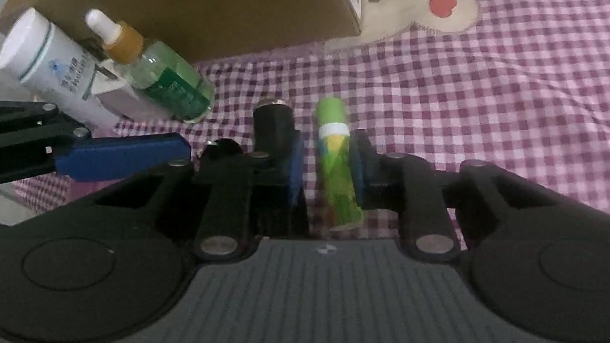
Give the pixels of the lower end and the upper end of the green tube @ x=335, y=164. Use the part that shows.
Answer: x=342, y=230 and x=328, y=97
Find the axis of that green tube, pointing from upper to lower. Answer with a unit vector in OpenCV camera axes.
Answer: x=0.05, y=0.94, z=-0.34
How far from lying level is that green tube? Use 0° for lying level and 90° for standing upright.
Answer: 1°
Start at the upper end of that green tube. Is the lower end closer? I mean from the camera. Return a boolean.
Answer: true
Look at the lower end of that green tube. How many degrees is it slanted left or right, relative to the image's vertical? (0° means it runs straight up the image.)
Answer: 6° right
